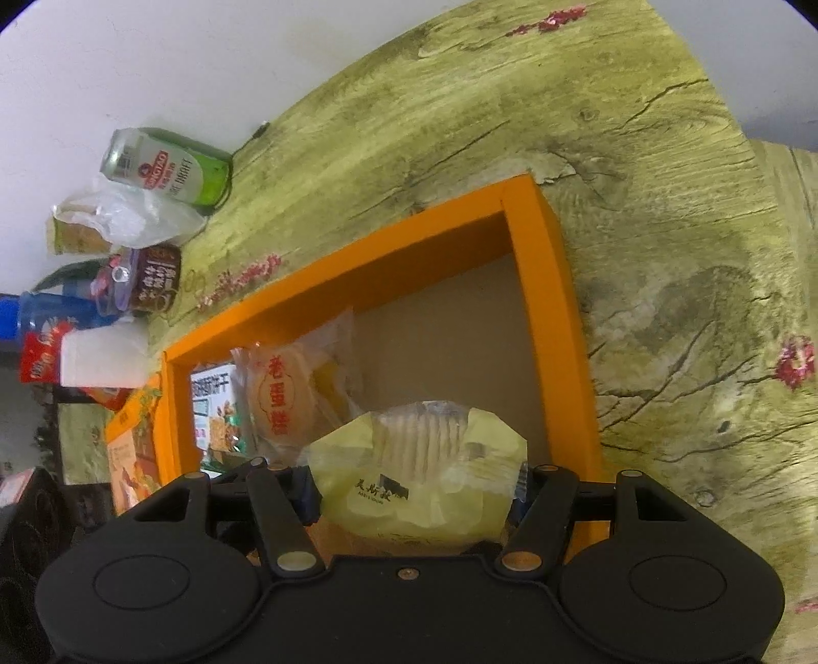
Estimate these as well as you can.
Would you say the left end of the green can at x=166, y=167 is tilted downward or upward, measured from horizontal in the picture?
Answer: Up
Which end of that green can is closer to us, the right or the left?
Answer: Left
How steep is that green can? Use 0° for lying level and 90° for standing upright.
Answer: 88 degrees
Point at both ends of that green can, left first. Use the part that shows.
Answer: x=108, y=146 and x=226, y=190
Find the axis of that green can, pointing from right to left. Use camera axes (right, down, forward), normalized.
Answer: (-0.54, -0.15, -0.82)
